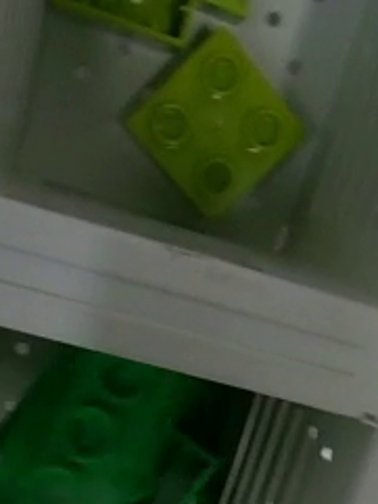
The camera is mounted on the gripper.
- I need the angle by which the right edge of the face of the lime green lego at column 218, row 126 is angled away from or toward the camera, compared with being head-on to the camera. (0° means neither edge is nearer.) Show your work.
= Normal (right, down, forward): (0.09, 0.07, -0.99)
Result: away from the camera by 7 degrees
